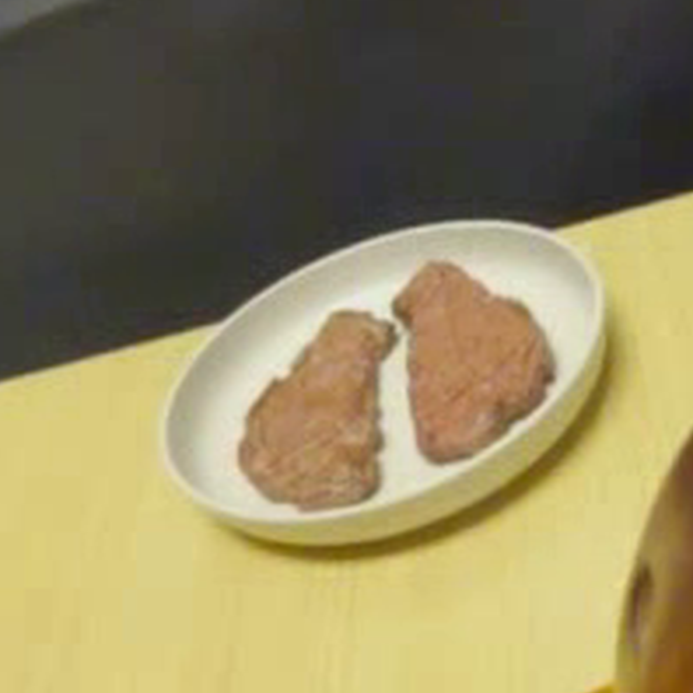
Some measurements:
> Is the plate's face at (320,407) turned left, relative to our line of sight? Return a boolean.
true
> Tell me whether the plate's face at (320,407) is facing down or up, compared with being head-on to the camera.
up
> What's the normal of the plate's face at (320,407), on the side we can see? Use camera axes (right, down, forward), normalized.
x=-0.41, y=-0.74, z=-0.54
